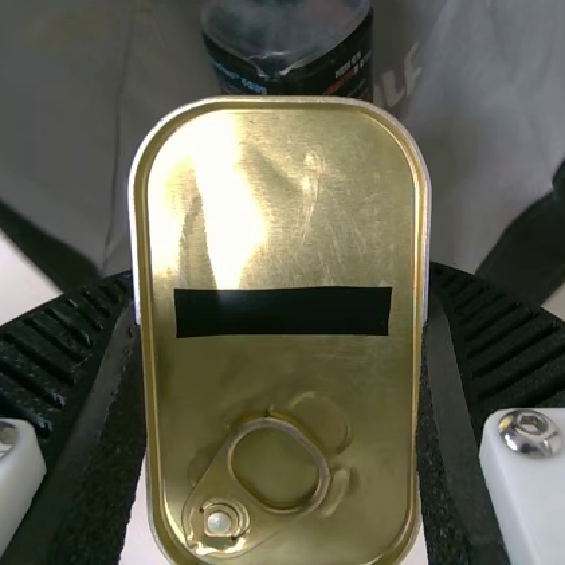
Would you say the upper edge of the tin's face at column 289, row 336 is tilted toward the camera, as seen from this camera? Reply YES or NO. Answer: YES
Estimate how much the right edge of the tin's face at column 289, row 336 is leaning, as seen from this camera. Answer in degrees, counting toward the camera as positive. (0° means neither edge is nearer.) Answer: 3
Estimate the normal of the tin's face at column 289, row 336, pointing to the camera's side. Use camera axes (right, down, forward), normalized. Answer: (-0.06, 0.12, -0.99)
